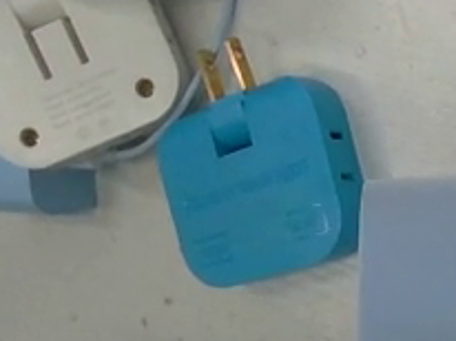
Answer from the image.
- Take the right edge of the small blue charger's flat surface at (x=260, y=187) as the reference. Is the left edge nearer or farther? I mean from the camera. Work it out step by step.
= Normal (right, down, forward): x=-0.65, y=0.05, z=-0.76
Result: Farther
